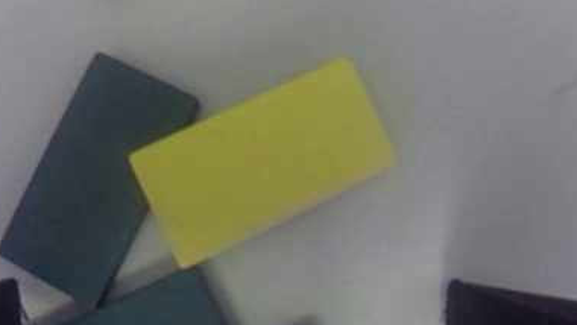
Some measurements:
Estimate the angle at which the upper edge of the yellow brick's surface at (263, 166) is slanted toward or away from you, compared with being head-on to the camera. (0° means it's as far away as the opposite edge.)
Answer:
4 degrees away from me.
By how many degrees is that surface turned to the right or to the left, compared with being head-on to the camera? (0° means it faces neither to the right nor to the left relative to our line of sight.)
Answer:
6 degrees to the right.
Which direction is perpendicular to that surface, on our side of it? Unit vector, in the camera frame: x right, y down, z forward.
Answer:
(0.14, -0.08, -0.99)
